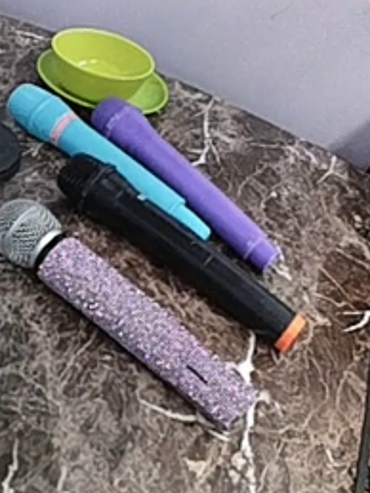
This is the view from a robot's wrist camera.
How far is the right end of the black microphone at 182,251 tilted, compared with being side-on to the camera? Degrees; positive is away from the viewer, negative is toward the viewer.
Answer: -8
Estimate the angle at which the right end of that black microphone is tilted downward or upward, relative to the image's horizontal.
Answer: down by 37 deg
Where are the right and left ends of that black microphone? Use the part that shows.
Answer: 295,341 and 64,166
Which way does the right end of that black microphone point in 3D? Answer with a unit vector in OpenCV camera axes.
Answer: [0.79, 0.59, -0.13]
